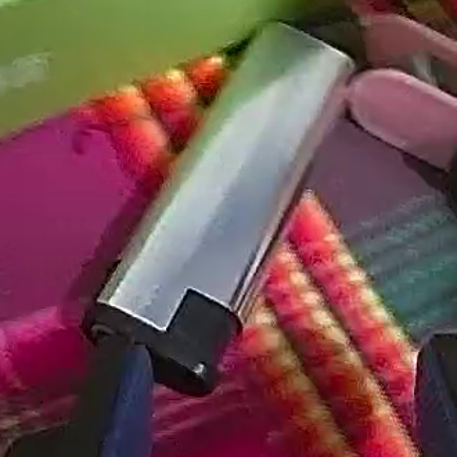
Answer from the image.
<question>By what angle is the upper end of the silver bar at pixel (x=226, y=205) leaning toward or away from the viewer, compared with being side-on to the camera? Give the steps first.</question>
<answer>Ends: upper (x=310, y=35); lower (x=143, y=375)
Axis, lower to upper (right, down, forward): (0.35, -0.73, 0.58)
Result: 39° away.</answer>
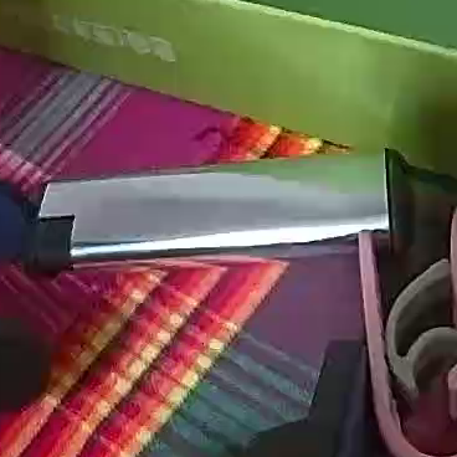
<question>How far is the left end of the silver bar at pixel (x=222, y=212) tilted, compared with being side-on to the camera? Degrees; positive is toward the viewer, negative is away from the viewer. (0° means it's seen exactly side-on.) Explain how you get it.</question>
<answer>Ends: left (x=40, y=227); right (x=405, y=197)
Axis, right to left (right, down, forward): (-0.97, 0.08, 0.23)
Result: -15</answer>
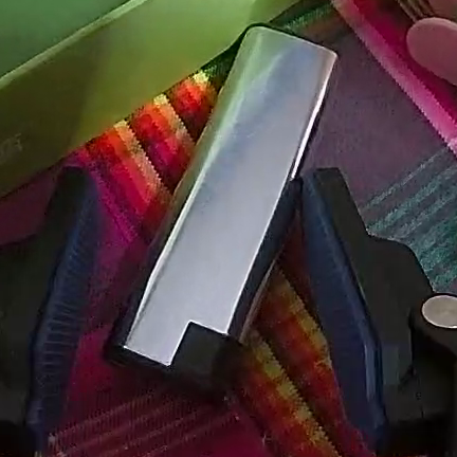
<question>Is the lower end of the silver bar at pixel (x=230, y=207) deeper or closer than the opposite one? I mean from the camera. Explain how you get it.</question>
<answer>Ends: lower (x=168, y=377); upper (x=287, y=34)
Axis, upper to lower (right, down, forward): (-0.30, 0.90, -0.30)
Result: Closer.</answer>
